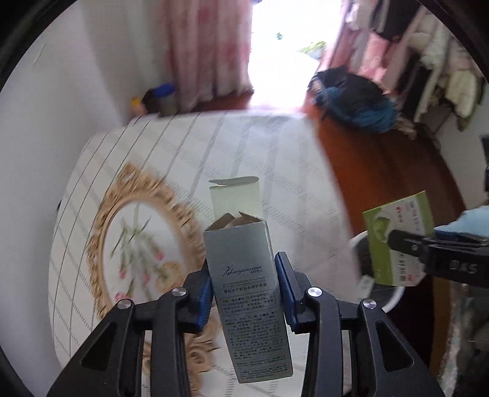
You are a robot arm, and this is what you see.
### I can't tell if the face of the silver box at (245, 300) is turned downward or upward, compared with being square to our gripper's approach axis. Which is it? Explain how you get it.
Normal (right, down, forward): x=-0.03, y=-0.27, z=-0.96
Fingers: x=0.00, y=-0.22, z=0.98
Result: upward

